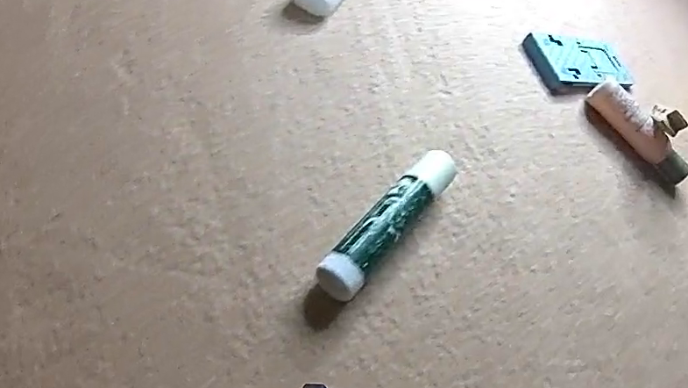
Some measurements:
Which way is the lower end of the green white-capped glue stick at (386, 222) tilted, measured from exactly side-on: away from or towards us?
towards

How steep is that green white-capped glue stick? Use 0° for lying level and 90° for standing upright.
1 degree

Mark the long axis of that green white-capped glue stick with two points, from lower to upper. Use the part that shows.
(324, 290) and (449, 155)

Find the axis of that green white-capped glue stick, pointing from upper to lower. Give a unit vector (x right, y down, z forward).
x=-0.60, y=0.57, z=-0.55

